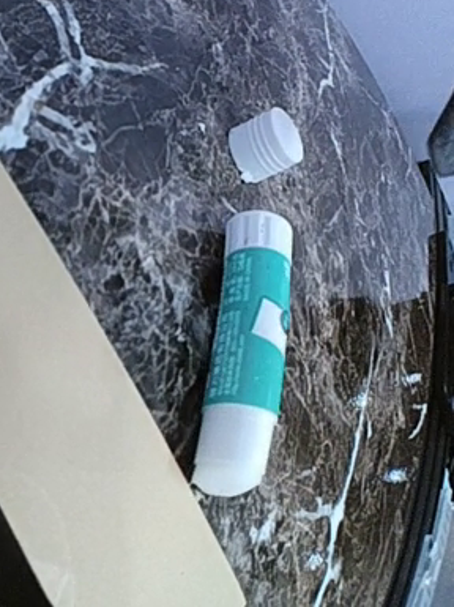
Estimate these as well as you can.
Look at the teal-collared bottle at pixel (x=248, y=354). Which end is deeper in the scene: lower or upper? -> the upper end
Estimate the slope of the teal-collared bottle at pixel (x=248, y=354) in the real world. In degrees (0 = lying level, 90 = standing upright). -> 1°
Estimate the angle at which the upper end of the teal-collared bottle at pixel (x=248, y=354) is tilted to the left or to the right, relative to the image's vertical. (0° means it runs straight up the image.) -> 6° to the right
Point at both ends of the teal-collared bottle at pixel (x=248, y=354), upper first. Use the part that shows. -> (x=255, y=211) and (x=227, y=497)
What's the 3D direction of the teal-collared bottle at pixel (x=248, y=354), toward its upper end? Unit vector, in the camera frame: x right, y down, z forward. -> x=0.07, y=-0.92, z=0.40
